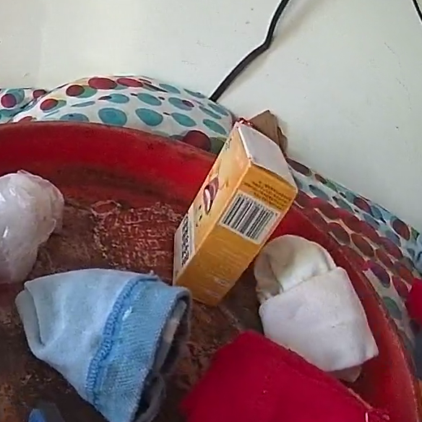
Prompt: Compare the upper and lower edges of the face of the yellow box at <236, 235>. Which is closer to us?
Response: upper

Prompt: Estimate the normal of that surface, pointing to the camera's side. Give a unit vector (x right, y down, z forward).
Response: (0.06, 0.55, -0.83)

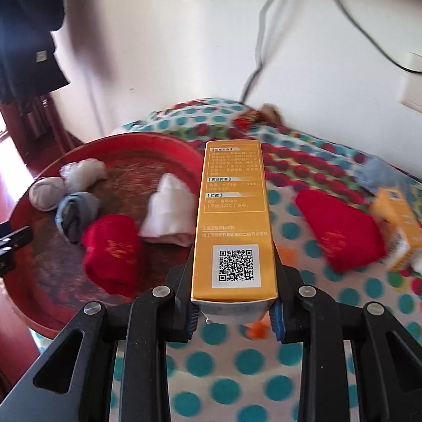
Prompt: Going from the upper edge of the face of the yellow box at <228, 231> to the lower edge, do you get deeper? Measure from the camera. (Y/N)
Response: N

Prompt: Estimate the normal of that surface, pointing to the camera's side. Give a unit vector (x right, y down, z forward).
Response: (-0.11, -0.59, -0.80)

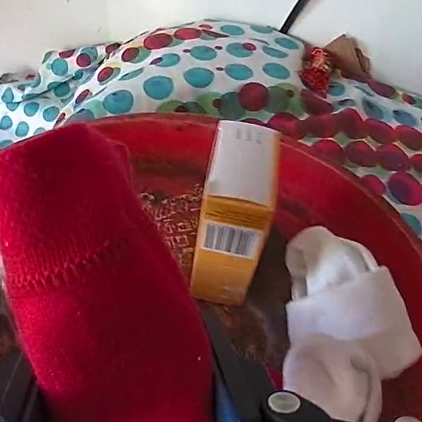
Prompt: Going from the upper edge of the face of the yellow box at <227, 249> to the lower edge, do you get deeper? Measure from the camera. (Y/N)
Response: Y

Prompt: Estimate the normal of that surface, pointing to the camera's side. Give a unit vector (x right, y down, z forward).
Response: (-0.17, 0.75, -0.64)

